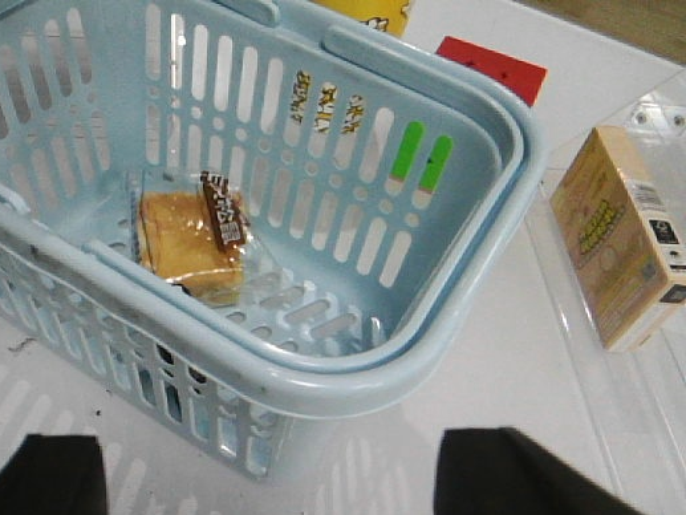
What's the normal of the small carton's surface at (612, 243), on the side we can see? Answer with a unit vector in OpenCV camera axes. (-0.98, -0.06, -0.21)
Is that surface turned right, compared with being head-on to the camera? No
